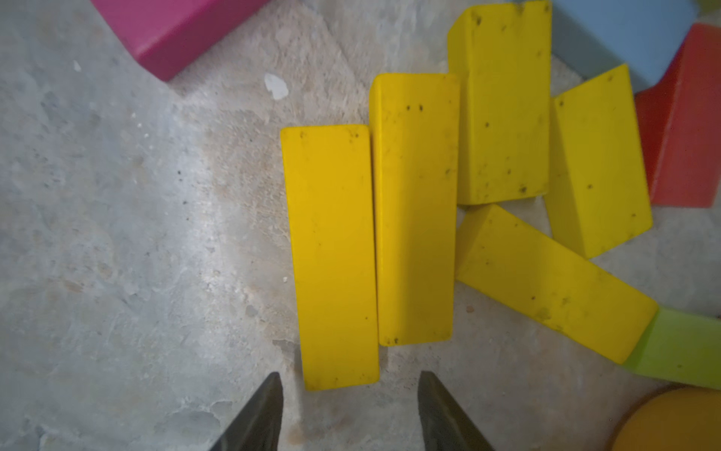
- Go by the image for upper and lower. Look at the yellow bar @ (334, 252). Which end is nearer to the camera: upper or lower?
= the upper end
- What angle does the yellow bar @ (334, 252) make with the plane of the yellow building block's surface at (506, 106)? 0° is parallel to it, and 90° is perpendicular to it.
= 0 degrees
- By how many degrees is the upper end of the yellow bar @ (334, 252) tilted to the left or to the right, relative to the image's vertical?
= 3 degrees to the left
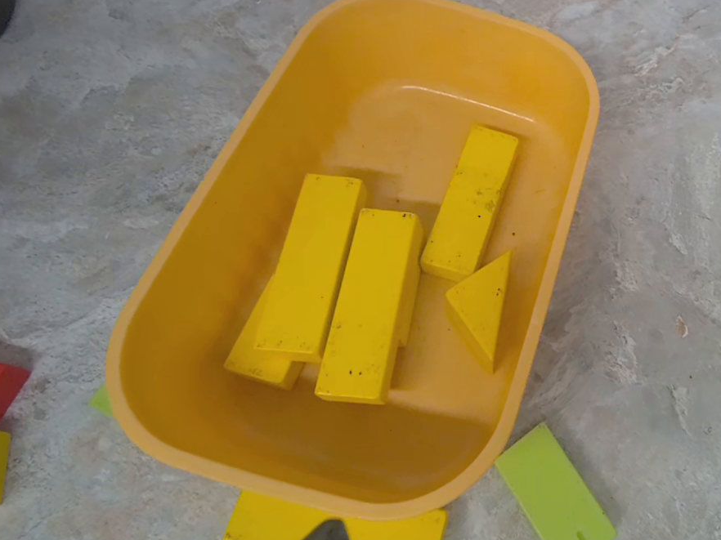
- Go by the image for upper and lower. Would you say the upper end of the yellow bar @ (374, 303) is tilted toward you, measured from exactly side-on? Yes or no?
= no
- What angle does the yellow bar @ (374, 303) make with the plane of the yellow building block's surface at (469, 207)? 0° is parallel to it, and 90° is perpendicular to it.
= 0 degrees
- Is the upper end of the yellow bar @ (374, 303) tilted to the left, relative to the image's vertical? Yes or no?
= no
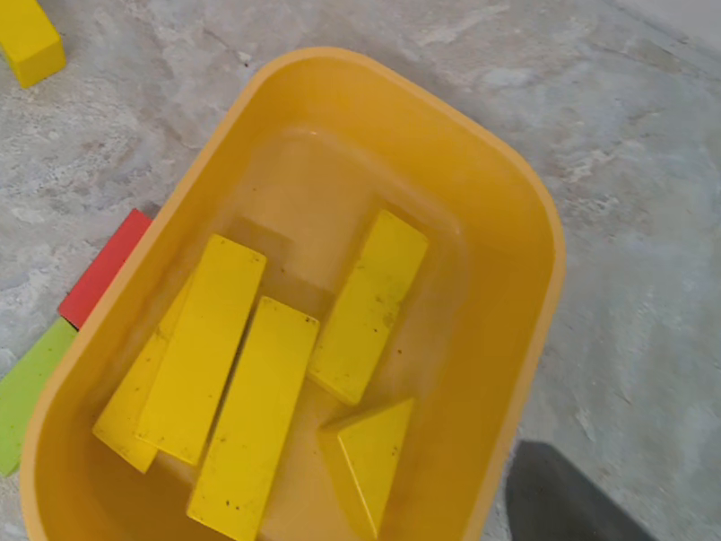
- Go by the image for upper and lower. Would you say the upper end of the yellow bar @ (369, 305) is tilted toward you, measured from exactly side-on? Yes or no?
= no
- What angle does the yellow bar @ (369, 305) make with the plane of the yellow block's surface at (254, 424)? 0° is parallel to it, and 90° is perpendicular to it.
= 1 degree
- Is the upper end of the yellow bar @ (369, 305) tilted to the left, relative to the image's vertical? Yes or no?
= no
